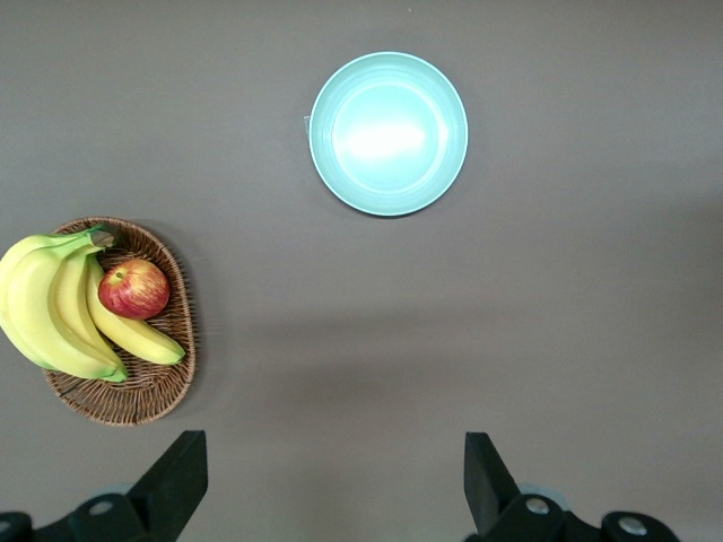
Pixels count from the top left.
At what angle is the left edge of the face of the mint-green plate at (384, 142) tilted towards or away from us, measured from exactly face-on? towards by 4°
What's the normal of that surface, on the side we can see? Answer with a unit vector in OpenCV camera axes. (0.02, 0.12, -0.99)
